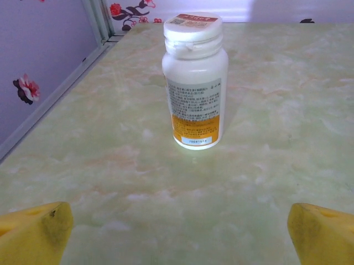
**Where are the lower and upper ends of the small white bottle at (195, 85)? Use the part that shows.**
(199, 149) and (191, 12)

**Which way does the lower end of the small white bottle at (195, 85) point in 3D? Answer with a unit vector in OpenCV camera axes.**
x=0.11, y=0.75, z=0.65

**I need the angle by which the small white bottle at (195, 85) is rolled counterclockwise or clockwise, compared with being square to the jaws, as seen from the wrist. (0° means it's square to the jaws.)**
CCW by 6°

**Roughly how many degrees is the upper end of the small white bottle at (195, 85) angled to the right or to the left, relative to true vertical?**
left by 1°

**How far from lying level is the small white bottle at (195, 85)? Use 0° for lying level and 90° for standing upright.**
85°

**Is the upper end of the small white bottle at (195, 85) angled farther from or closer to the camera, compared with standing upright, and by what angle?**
farther by 4°

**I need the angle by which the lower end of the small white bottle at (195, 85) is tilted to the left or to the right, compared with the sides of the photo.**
right by 3°

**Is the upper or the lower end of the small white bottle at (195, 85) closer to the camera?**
upper

